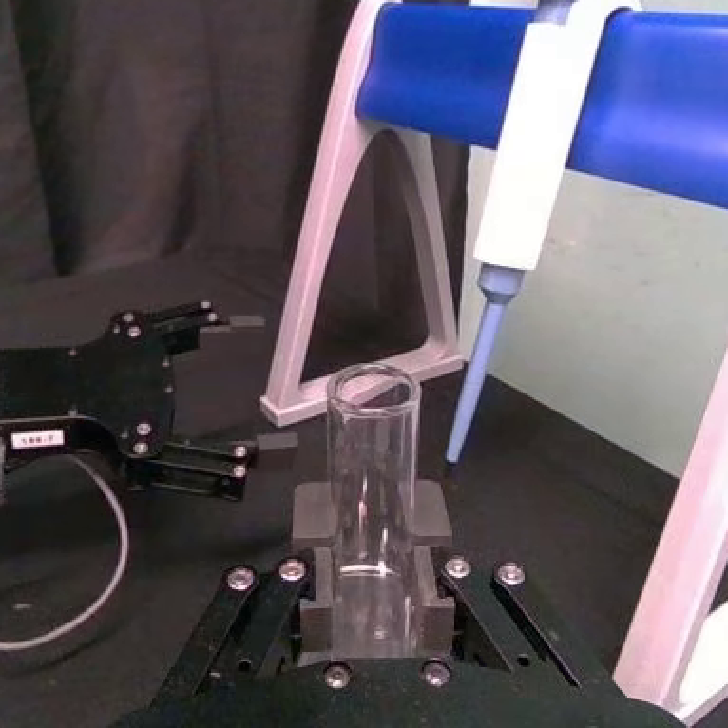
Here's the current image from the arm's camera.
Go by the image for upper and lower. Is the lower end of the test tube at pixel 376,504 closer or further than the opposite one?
further
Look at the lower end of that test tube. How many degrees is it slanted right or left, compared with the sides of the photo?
0 deg
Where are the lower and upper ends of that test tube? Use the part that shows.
375,660 and 376,364
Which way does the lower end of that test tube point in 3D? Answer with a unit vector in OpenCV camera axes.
[0.00, 0.94, 0.35]
